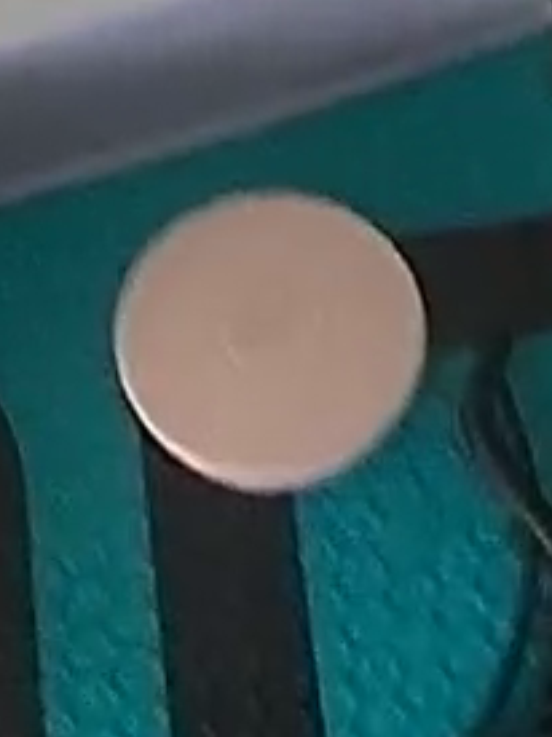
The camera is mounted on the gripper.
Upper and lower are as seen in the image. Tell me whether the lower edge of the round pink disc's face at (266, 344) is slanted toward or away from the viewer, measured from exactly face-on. toward
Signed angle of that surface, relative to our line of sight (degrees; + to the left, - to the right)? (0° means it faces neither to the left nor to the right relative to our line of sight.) 3
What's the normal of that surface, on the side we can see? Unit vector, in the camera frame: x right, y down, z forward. (-0.05, -0.19, -0.98)
